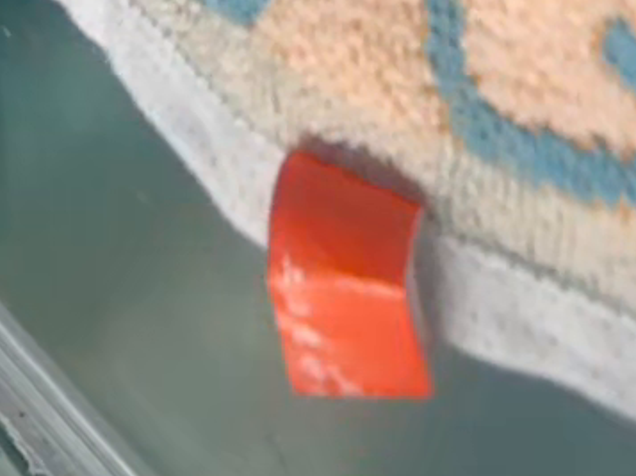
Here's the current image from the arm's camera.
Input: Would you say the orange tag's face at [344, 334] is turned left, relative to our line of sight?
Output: yes
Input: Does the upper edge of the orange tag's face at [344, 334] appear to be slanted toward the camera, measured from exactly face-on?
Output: yes
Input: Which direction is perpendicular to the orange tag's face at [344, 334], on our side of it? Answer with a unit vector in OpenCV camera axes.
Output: x=-0.40, y=0.79, z=-0.47
